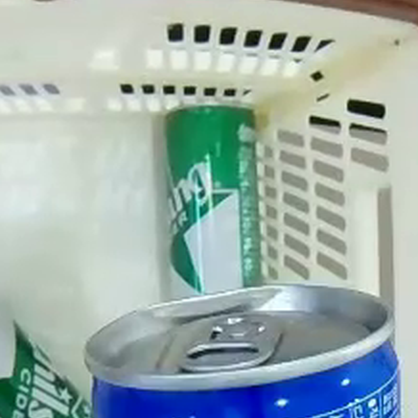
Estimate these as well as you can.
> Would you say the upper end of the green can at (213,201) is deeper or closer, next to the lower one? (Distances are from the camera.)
deeper
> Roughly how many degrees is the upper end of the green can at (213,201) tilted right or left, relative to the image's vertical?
left by 2 deg
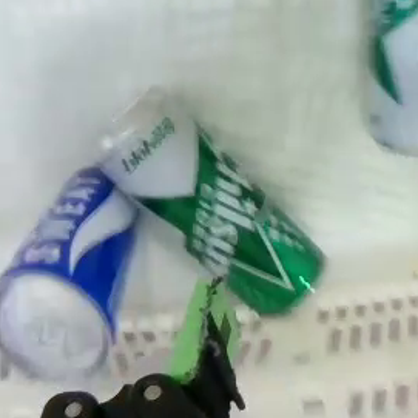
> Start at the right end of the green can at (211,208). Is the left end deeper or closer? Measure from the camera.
closer
